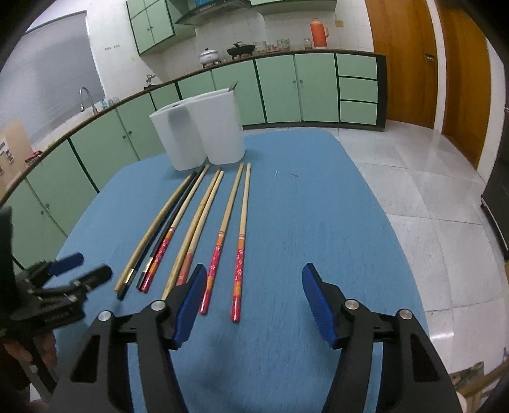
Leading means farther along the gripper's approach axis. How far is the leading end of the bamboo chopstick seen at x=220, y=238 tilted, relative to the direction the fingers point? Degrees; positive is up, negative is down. 30
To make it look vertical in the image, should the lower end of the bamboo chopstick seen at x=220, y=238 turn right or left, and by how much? Turn it 15° right
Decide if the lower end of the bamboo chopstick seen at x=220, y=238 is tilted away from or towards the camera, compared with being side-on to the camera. Towards
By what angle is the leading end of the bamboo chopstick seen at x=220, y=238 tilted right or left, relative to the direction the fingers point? 6° right
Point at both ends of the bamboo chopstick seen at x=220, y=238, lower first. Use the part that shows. x=202, y=314 and x=242, y=163
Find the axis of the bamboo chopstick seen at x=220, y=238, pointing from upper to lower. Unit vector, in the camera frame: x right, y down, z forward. (-0.10, 0.67, -0.74)
